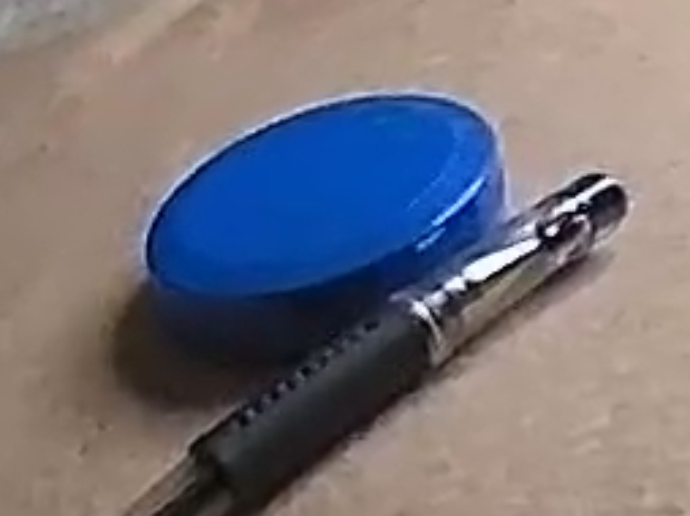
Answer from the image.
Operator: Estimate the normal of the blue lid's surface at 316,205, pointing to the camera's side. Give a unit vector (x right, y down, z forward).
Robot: [-0.22, -0.81, -0.55]
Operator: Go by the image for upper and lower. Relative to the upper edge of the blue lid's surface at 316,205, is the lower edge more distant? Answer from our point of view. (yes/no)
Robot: No
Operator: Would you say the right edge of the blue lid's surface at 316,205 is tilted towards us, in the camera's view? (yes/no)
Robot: Yes
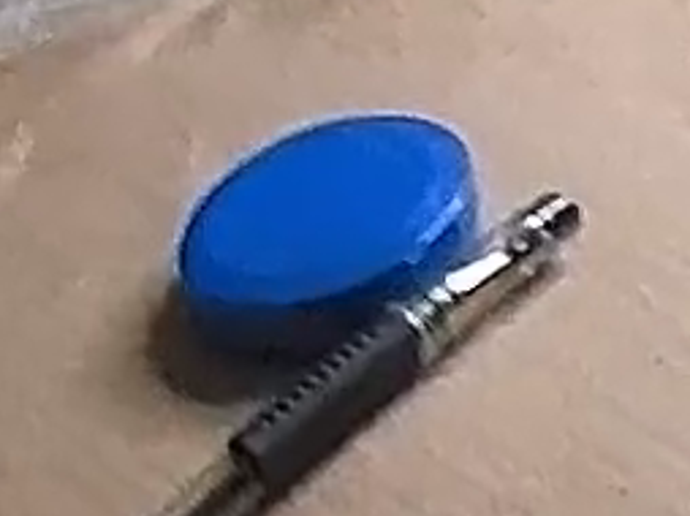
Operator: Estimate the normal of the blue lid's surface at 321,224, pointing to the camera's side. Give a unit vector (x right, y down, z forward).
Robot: [-0.21, -0.78, -0.59]
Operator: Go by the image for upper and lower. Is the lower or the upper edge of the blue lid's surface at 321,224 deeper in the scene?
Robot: The upper edge
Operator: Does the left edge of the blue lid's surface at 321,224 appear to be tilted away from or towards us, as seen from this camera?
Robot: Away from us
